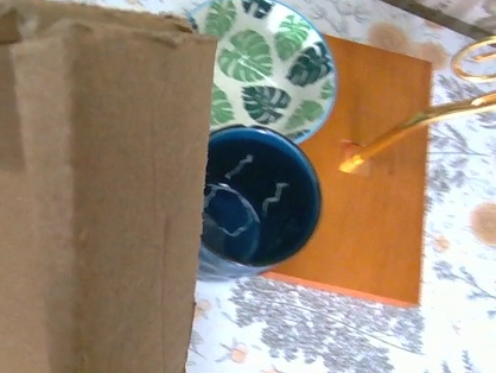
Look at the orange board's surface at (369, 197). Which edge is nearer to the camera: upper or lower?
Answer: lower
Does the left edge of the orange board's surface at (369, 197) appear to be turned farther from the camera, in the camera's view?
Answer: no
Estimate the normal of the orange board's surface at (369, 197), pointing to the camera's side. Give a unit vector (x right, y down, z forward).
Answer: (0.35, -0.33, -0.88)
